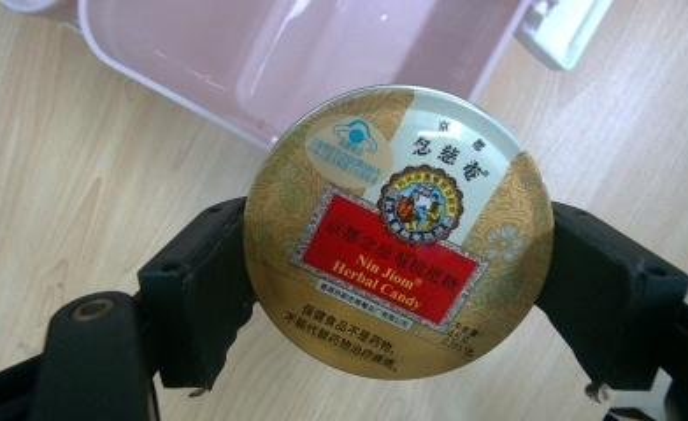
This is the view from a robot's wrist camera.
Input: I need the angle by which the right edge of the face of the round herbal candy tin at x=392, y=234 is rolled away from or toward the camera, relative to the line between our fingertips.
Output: 2° toward the camera
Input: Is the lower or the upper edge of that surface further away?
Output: The lower edge
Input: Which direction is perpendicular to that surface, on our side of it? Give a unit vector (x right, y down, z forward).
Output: [-0.06, 0.26, -0.96]
